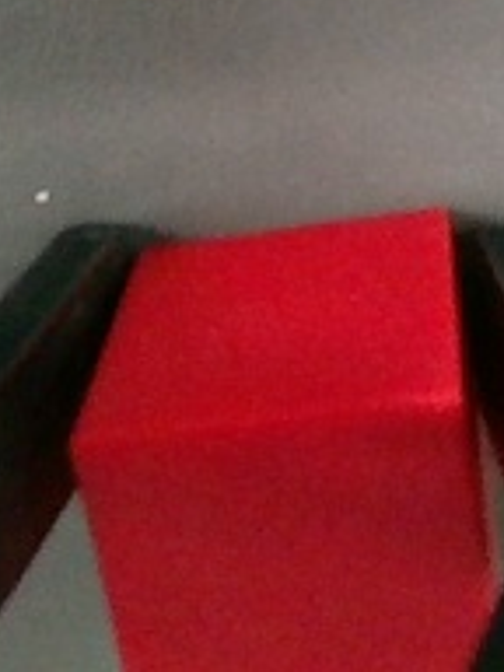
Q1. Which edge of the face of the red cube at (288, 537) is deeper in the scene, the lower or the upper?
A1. The lower edge

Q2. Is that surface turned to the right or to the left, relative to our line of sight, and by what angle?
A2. 2 degrees to the left

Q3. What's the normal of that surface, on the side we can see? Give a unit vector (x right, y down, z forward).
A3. [-0.05, 0.53, -0.85]

